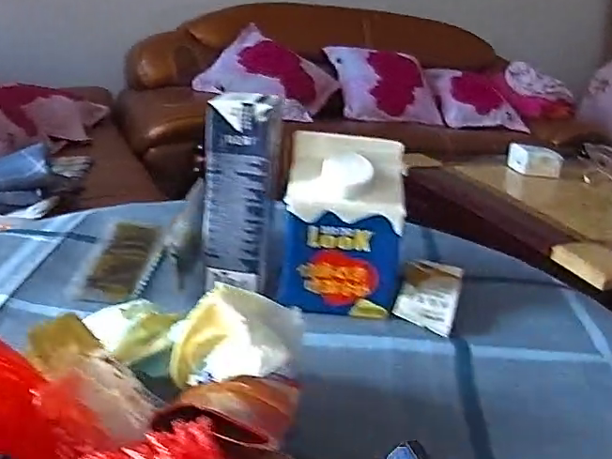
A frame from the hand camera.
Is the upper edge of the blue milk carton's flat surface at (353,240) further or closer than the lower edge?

Closer

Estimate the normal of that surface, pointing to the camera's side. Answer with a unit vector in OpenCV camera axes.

(0.00, 0.33, -0.94)

